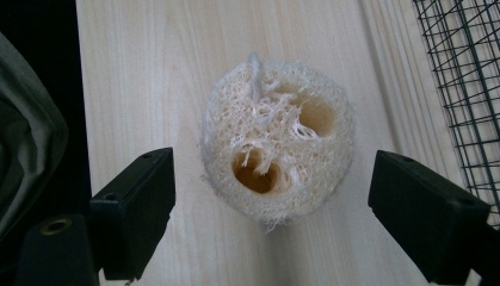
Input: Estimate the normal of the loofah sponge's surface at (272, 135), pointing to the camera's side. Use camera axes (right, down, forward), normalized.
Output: x=0.10, y=0.01, z=-1.00
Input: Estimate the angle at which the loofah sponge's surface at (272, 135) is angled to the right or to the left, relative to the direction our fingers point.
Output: to the right by 5°
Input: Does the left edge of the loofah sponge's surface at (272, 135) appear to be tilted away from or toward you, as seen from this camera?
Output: toward me
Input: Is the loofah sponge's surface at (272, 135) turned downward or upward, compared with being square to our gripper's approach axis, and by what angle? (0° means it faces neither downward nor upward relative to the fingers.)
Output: upward by 17°
